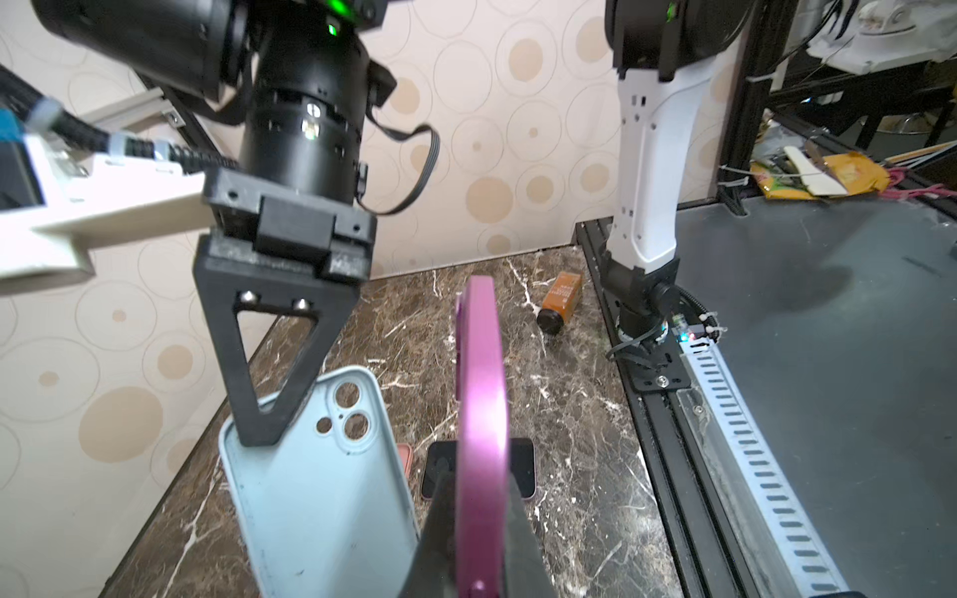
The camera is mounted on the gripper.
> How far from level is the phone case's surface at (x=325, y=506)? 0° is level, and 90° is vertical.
50°.
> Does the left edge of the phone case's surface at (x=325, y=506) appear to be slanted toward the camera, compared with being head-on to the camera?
Yes.
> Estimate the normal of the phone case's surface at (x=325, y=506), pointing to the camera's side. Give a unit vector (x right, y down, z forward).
(0.51, -0.36, -0.78)
